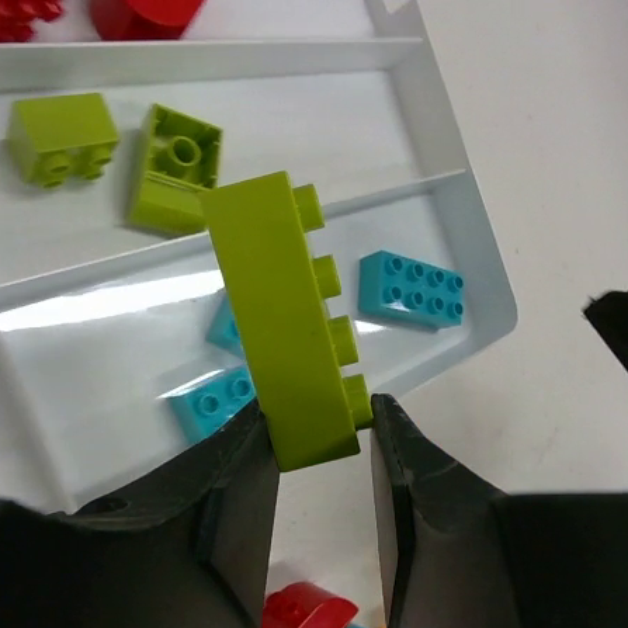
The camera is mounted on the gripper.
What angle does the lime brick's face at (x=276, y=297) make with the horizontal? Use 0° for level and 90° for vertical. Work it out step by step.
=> Normal (right, down, forward): [-0.01, 0.20, -0.98]
Up: [0.53, -0.15, -0.83]
Result: 39°.
